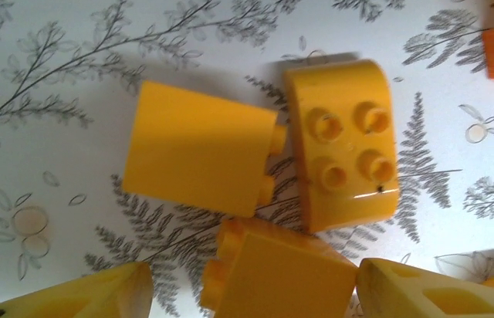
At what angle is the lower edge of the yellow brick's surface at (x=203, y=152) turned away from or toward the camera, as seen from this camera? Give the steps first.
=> Normal (right, down, forward): x=0.05, y=0.12, z=-0.99
Result: 5 deg away from the camera
